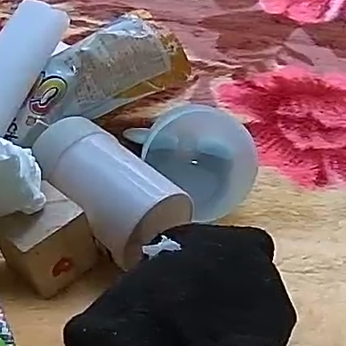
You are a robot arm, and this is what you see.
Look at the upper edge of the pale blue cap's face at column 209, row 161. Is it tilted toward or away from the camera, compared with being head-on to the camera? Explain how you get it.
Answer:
Normal (right, down, forward): (0.10, 0.17, -0.98)
Result: toward the camera
